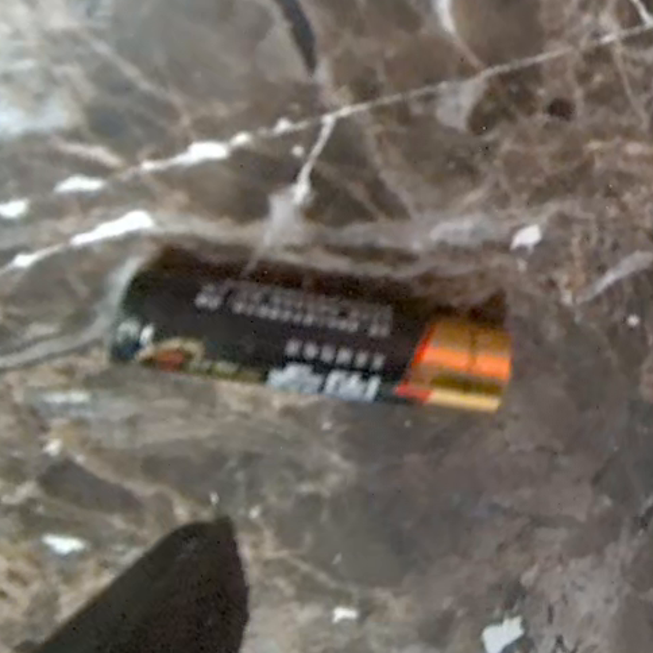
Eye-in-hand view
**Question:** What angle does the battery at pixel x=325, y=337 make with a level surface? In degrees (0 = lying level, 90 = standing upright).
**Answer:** 7°.

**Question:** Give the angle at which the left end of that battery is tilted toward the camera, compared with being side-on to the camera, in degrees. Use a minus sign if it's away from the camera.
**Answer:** -5

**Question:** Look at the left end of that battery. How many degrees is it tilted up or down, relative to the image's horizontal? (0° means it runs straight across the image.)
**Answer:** Up by 11°.

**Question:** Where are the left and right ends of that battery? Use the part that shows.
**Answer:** x=120, y=297 and x=509, y=372

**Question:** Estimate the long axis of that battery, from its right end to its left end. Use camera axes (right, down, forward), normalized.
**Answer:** (-0.97, -0.23, 0.08)

